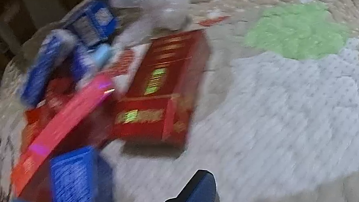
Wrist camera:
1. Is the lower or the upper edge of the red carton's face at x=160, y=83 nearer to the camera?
lower
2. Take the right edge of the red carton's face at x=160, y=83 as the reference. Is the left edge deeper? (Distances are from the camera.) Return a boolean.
true
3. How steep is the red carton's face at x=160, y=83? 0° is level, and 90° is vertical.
3°
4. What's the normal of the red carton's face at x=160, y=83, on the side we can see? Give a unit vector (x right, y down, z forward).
x=-0.47, y=-0.54, z=-0.70
